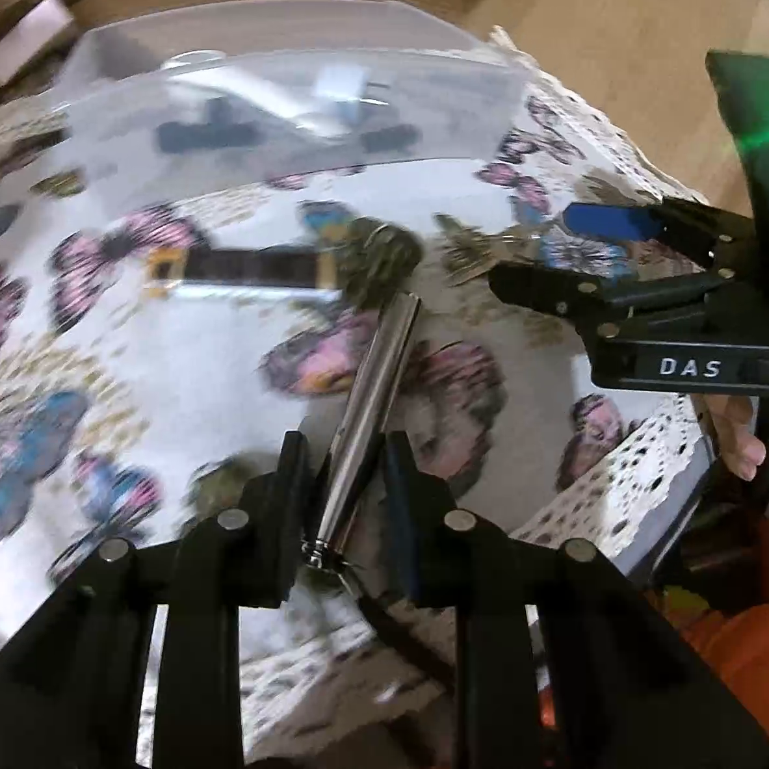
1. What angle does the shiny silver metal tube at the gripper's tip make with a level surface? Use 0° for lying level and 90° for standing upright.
0°
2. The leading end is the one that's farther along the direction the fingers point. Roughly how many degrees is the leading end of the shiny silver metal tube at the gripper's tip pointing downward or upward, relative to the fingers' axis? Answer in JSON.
{"direction": "up", "degrees": 41}
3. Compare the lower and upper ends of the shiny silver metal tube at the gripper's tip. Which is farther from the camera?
Upper
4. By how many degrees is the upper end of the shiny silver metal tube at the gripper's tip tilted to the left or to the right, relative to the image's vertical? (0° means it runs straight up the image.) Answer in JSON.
{"direction": "right", "degrees": 19}
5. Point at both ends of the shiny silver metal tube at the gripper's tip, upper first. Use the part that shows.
(x=406, y=292) and (x=312, y=566)
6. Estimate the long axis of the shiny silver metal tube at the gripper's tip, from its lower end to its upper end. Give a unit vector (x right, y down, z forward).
[0.26, -0.84, 0.48]
